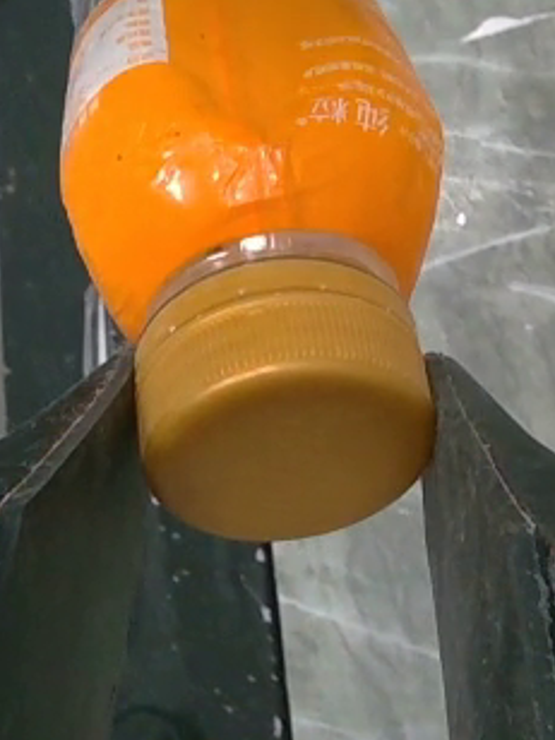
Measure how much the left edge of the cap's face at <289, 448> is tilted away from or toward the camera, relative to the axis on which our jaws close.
toward by 9 degrees
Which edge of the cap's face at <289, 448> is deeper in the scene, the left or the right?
right
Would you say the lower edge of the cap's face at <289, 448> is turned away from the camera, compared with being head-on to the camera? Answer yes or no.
yes
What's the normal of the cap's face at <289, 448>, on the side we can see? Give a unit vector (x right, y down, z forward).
x=0.11, y=0.70, z=-0.70
